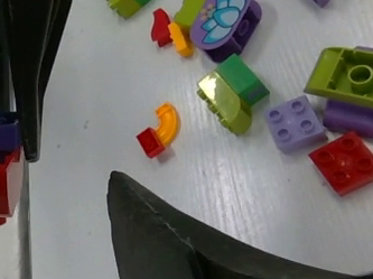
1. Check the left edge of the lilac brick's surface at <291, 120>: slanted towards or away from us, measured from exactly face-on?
Away from us
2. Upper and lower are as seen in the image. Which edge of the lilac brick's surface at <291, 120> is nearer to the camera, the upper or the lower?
The lower edge
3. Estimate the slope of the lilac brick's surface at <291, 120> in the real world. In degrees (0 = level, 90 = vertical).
1°
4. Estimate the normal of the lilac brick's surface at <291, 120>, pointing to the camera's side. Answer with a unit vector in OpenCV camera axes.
x=-0.39, y=-0.24, z=-0.89
